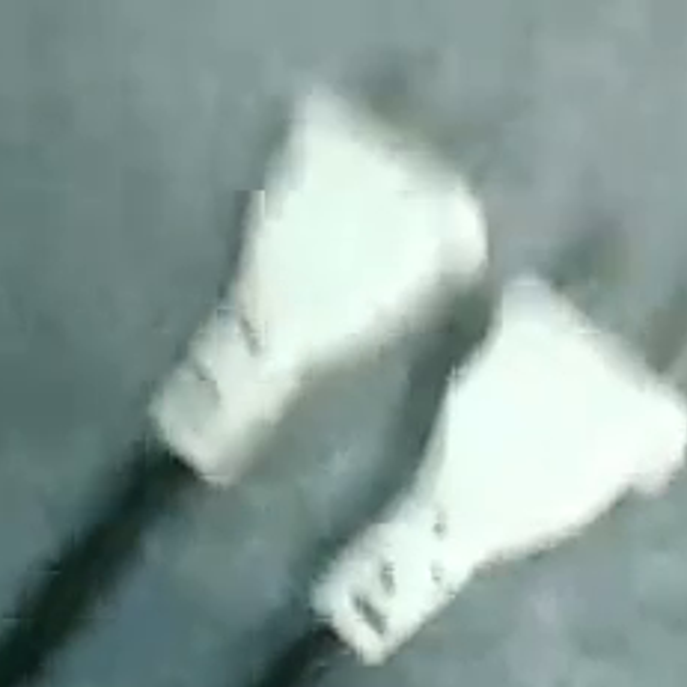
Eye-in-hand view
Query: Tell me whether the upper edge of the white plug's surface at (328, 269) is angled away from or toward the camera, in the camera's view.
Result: away from the camera
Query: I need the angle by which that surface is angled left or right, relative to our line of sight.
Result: 7 degrees left
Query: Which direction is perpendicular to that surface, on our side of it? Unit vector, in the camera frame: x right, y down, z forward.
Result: x=-0.09, y=-0.46, z=-0.88
